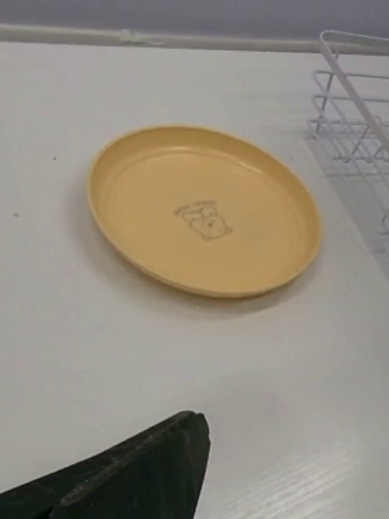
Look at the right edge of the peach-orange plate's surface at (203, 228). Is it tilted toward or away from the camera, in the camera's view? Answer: away from the camera
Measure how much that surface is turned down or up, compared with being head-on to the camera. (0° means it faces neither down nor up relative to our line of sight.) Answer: 44° up
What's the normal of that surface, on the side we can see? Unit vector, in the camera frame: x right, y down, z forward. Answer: (0.17, -0.64, -0.75)
